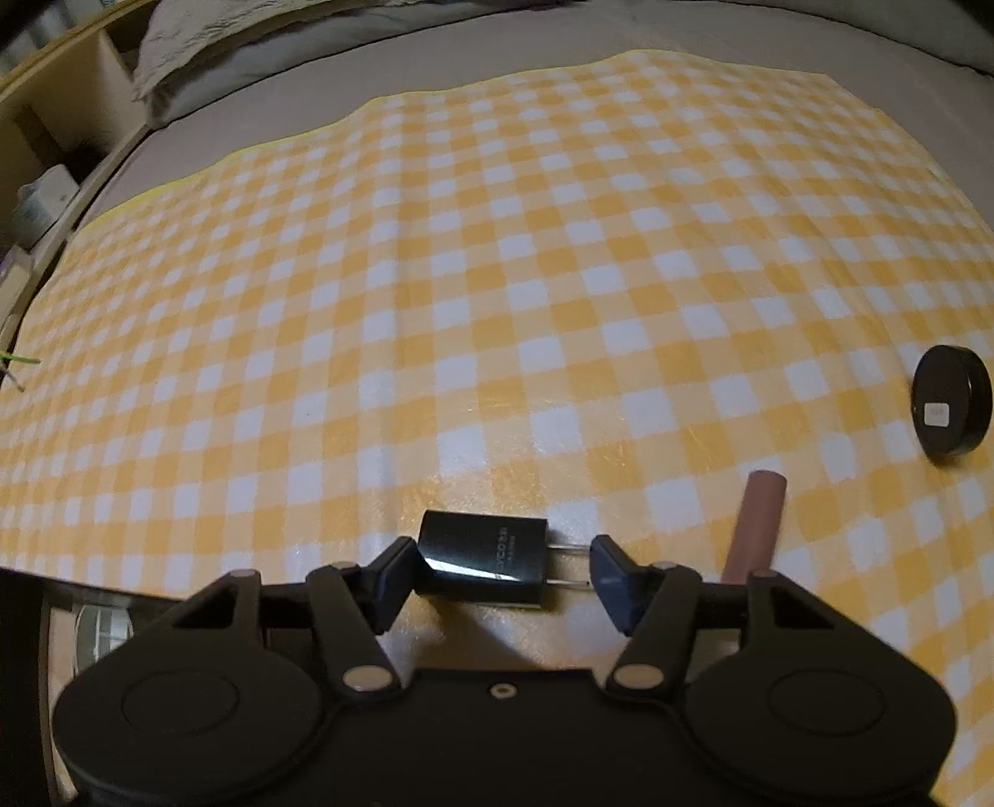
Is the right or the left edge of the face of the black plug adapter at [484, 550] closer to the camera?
right

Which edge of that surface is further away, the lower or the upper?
upper

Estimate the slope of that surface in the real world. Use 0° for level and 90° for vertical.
13 degrees

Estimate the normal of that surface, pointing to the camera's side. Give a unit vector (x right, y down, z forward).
[-0.11, -0.65, -0.75]

